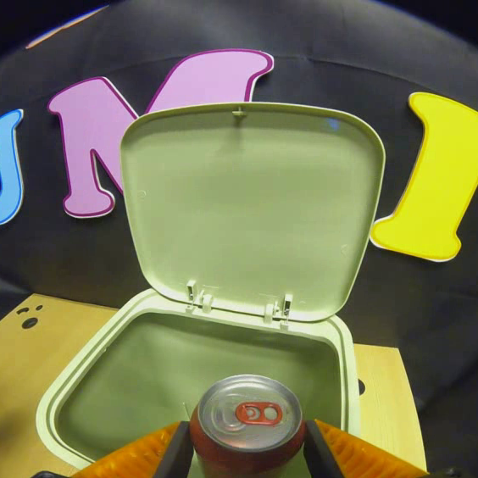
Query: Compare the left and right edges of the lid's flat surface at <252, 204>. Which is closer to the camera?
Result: The right edge.
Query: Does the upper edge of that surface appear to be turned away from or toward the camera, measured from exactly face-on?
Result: Toward the camera.
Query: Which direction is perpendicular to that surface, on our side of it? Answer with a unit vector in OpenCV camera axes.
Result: (-0.24, 0.42, -0.88)
